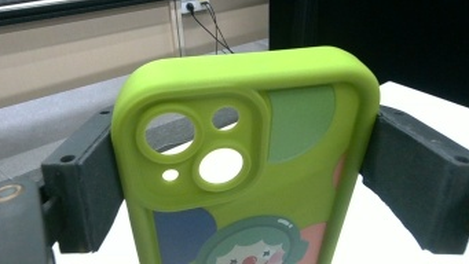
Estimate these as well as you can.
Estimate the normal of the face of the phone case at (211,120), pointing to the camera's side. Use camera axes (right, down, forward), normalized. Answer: (0.22, 0.49, -0.84)
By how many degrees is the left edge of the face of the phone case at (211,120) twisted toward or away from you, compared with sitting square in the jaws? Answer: toward by 11°
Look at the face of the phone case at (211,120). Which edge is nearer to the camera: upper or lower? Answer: upper
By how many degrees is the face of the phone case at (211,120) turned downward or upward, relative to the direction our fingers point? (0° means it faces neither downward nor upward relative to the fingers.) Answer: down by 5°
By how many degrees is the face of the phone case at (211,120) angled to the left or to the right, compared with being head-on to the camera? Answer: right by 10°
